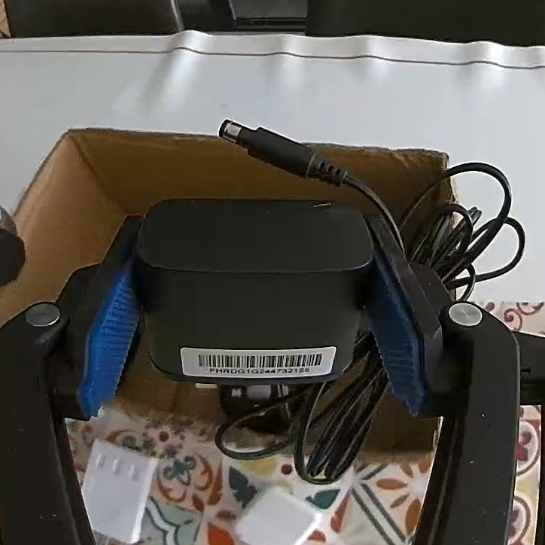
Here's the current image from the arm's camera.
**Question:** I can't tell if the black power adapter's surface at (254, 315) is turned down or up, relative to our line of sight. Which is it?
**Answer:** down

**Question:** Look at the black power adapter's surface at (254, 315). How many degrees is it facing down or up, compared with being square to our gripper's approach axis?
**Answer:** down by 6°

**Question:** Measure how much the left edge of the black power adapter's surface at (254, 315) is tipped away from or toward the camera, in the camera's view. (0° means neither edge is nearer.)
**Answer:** toward by 2°

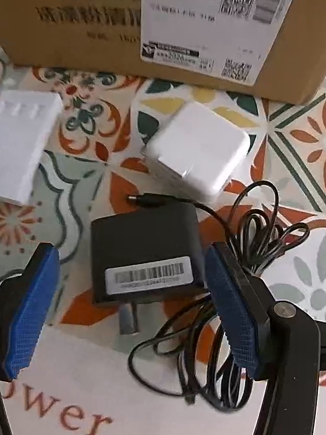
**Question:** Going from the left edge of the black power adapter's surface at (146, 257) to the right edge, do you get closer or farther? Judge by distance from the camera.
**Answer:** closer

